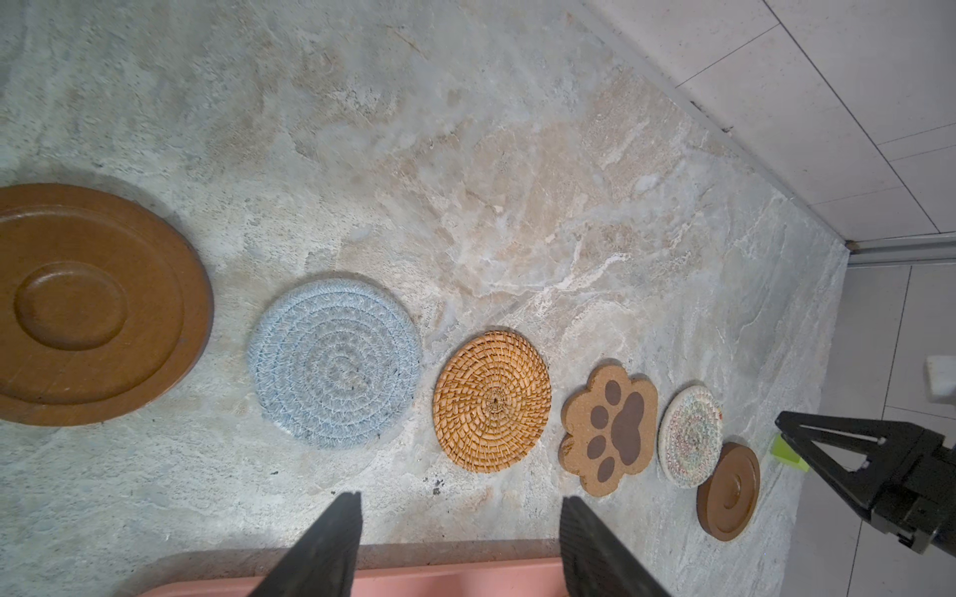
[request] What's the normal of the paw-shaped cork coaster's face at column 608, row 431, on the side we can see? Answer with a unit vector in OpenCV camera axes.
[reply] x=0.43, y=0.03, z=-0.90
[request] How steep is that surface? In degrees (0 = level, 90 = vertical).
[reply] 1°.
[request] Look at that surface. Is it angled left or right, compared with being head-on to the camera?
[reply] Right.
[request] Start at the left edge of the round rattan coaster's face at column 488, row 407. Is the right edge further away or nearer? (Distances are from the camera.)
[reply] Further away.
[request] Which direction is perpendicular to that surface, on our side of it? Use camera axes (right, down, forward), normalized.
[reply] x=0.42, y=0.02, z=-0.91
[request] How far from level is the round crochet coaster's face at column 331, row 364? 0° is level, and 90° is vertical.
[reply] 0°.
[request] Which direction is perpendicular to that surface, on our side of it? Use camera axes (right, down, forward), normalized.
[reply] x=0.44, y=0.01, z=-0.90
